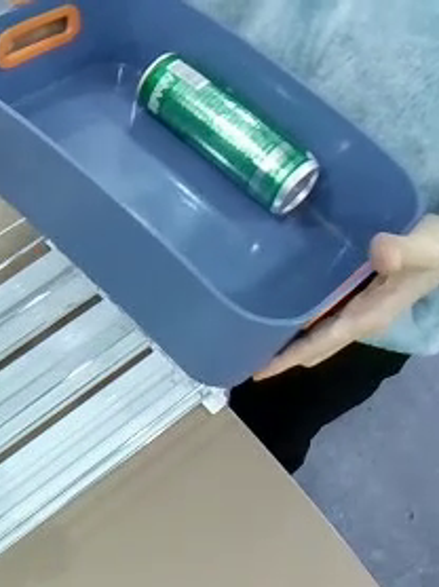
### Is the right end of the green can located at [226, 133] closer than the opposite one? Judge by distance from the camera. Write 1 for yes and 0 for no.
1

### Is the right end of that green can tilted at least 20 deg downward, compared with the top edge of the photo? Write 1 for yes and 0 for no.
1

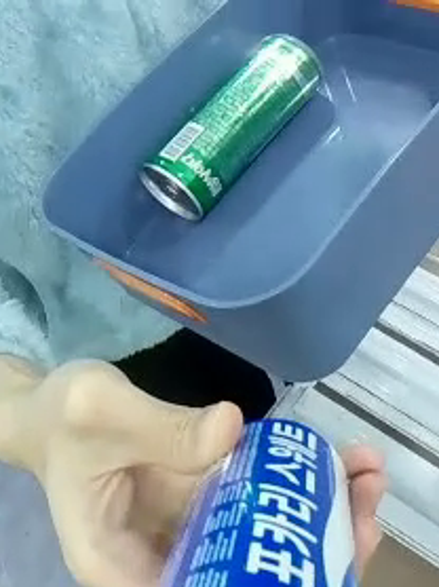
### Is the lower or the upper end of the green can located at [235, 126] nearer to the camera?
the lower end

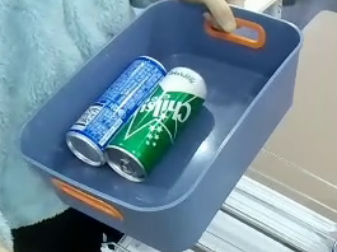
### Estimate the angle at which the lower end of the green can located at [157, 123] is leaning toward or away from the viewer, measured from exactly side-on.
30 deg toward the viewer

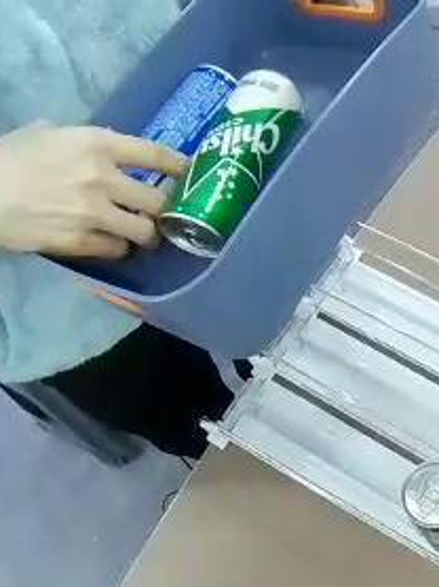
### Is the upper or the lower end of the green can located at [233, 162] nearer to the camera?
the lower end

